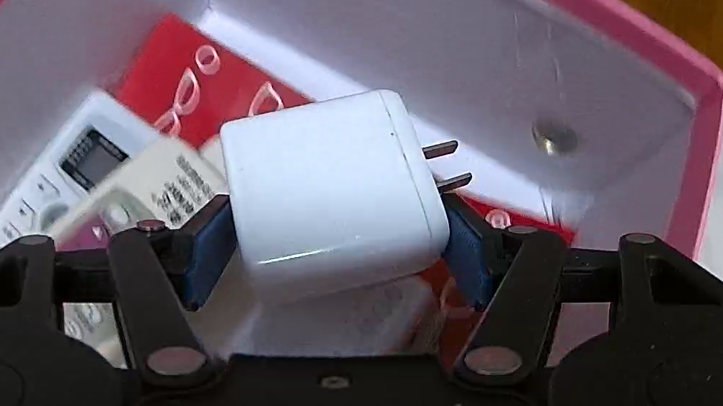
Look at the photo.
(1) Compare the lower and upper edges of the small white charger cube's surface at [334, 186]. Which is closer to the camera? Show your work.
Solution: Normal (right, down, forward): [-0.01, -0.39, -0.92]
Result: lower
